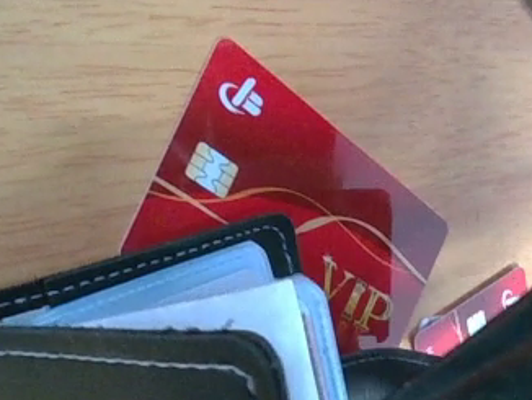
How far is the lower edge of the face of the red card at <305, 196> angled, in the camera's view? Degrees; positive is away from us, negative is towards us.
1
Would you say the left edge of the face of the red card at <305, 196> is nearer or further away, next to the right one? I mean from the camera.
Nearer.
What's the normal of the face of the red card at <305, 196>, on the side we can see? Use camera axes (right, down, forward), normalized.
(0.52, 0.01, -0.85)
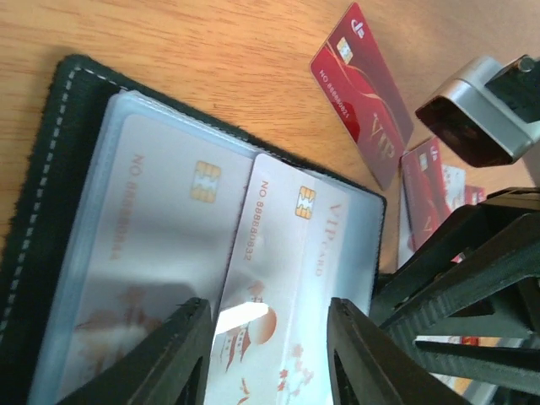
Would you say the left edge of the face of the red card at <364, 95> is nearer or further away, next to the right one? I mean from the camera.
Nearer.
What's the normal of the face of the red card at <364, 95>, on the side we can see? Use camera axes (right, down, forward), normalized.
(0.67, 0.04, -0.75)
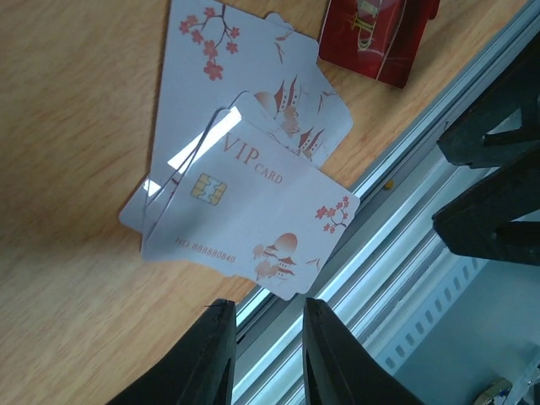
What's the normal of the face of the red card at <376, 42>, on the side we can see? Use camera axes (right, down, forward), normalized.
(0.52, 0.36, -0.78)
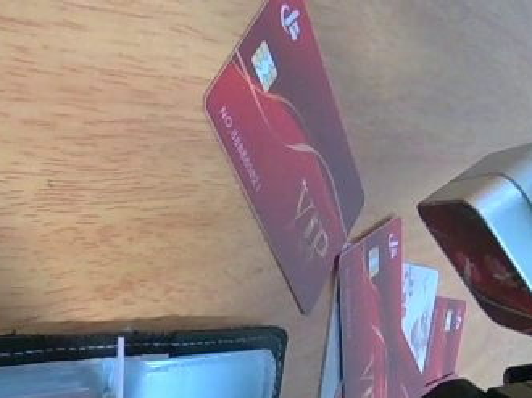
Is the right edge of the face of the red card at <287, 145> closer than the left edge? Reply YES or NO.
NO
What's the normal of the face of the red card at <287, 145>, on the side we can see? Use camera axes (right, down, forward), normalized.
(0.86, 0.00, -0.51)
